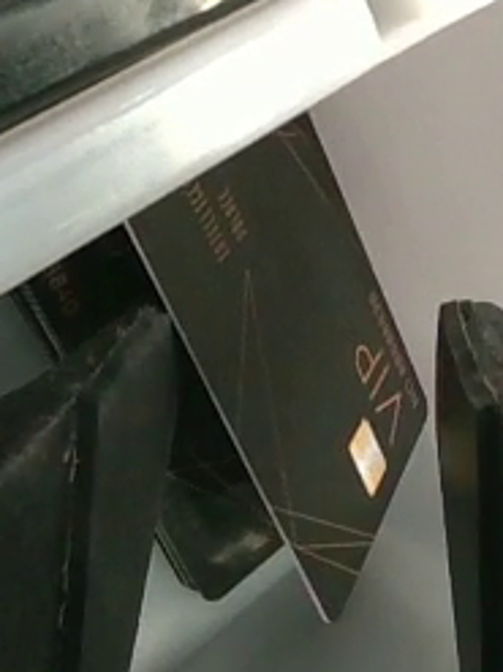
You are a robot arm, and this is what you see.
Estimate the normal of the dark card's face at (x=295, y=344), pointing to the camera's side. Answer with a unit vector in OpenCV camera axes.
x=0.70, y=0.09, z=-0.71
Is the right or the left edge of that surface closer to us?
the left edge
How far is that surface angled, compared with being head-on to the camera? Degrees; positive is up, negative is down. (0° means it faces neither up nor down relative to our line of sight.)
-8
